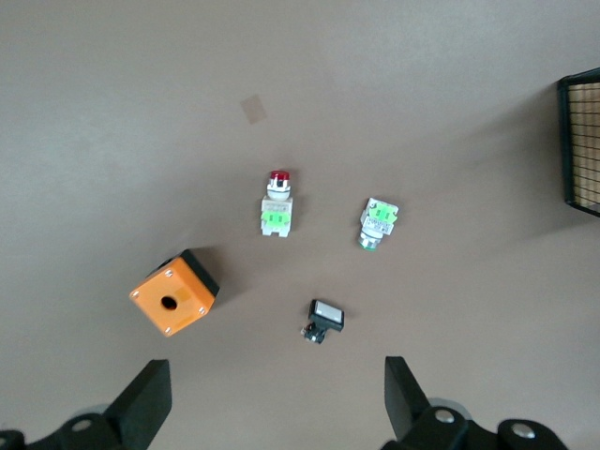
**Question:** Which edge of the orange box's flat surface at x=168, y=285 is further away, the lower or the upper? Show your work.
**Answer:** Normal (right, down, forward): [-0.04, 0.31, -0.95]
Result: lower

